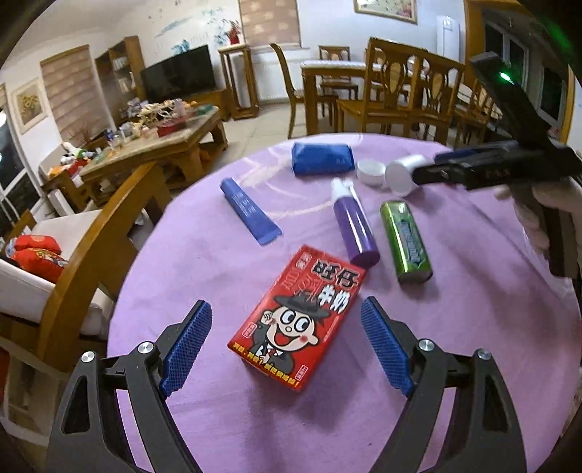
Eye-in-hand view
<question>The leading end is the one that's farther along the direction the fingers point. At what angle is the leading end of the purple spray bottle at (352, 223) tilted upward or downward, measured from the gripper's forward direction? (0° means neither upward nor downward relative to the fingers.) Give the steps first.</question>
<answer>Ends: upper (335, 177); lower (367, 270)
Axis, lower to upper (right, down, forward): x=-0.03, y=-0.70, z=0.71
Fingers: x=-0.03, y=-0.23, z=0.97
Result: up by 31°</answer>
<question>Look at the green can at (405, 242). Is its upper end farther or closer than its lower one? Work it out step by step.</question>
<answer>Ends: upper (390, 199); lower (417, 285)
Axis, lower to upper (right, down, forward): x=0.06, y=-0.75, z=0.66
Result: farther</answer>
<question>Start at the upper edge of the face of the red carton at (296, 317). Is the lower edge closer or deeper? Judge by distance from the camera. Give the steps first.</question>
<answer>Normal (right, down, forward): x=-0.05, y=-0.68, z=-0.73
Result: closer</answer>
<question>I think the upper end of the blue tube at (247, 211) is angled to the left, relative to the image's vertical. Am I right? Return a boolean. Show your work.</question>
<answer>Ends: upper (222, 180); lower (273, 242)
Result: true</answer>
